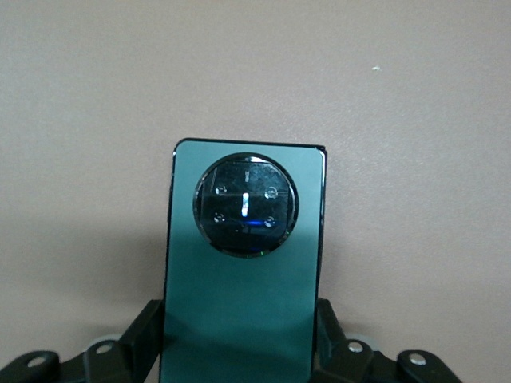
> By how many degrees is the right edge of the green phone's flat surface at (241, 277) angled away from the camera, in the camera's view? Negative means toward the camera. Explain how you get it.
Normal (right, down, forward): x=0.00, y=-0.02, z=-1.00
Result: -3
